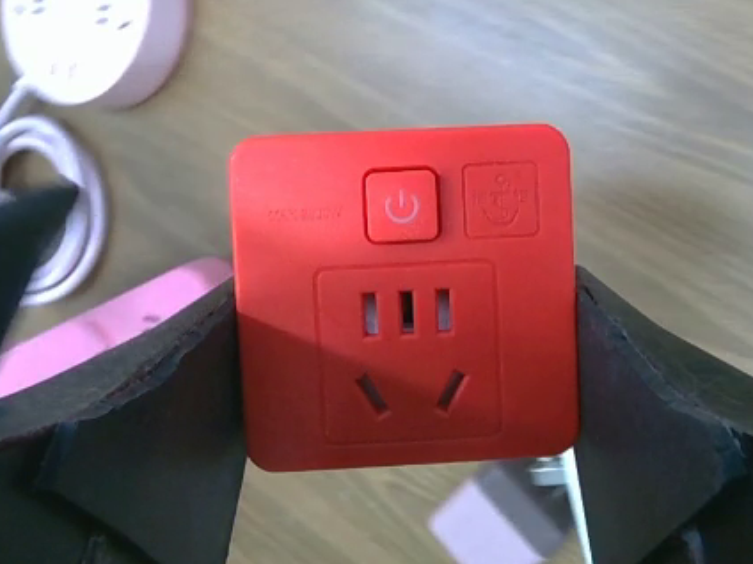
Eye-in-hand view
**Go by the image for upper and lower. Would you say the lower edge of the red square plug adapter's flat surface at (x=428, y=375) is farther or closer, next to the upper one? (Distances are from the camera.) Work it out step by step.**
Normal (right, down, forward): (-0.06, 0.12, -0.99)
Result: Farther

